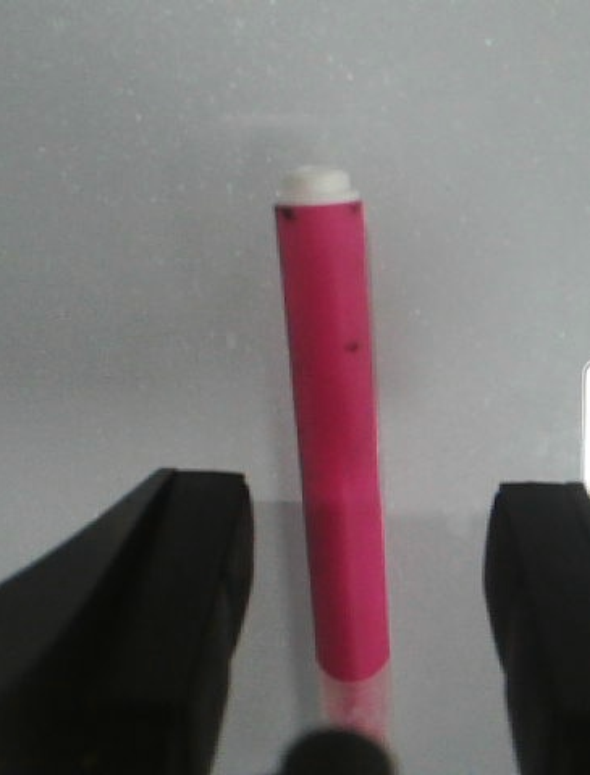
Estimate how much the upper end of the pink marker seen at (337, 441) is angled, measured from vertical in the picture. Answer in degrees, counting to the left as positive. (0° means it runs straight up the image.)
4
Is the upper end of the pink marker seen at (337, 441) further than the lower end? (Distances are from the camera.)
no
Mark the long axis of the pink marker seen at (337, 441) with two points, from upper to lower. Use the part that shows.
(317, 166) and (359, 741)
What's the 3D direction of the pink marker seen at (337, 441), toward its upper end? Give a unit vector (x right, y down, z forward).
[-0.09, -0.94, -0.33]
